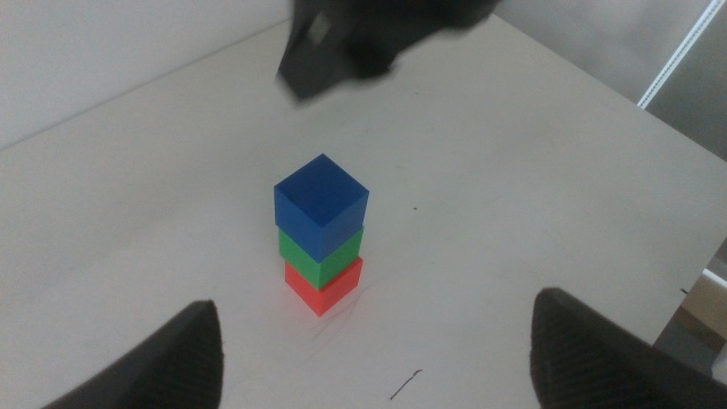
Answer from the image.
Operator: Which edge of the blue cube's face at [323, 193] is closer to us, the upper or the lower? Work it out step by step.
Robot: Normal (right, down, forward): x=0.09, y=-0.53, z=-0.84
Result: Lower.
